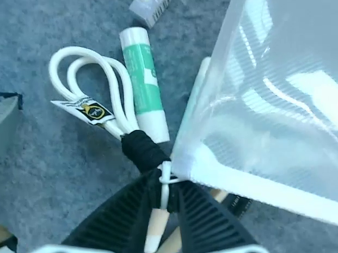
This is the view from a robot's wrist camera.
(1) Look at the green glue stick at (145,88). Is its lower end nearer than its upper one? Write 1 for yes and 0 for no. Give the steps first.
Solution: Ends: lower (157,143); upper (132,27)
Axis, upper to lower (right, down, forward): x=0.22, y=0.96, z=-0.17
Result: 1
